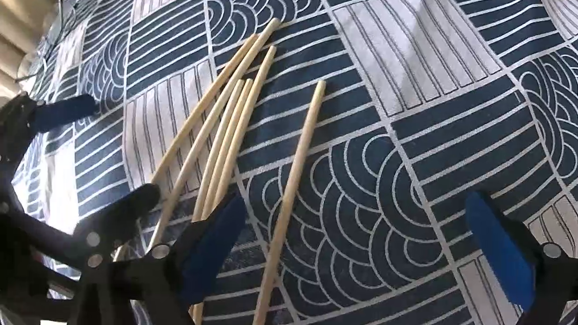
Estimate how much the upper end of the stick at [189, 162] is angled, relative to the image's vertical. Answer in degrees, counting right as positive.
26
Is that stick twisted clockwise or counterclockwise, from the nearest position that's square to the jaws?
Clockwise.
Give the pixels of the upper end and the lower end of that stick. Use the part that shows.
[237, 77] and [152, 251]
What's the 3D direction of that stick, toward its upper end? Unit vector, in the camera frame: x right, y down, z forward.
(0.47, -0.88, 0.00)
